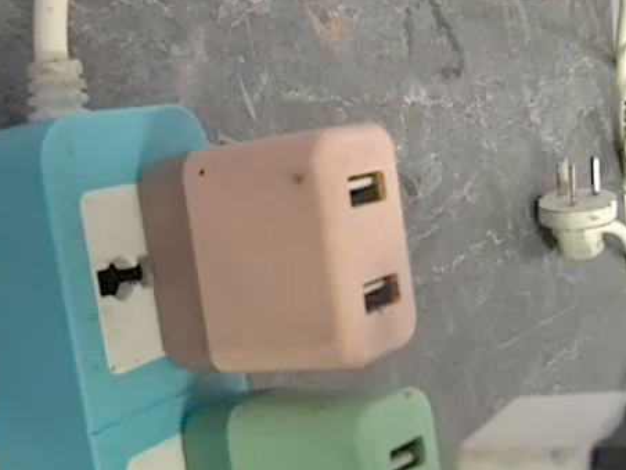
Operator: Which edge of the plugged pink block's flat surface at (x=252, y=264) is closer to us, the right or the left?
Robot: right
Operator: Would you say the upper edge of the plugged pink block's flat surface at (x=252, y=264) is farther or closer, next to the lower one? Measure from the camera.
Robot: closer
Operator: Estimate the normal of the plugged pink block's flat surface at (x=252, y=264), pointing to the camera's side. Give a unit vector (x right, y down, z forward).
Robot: x=-0.55, y=0.16, z=-0.82
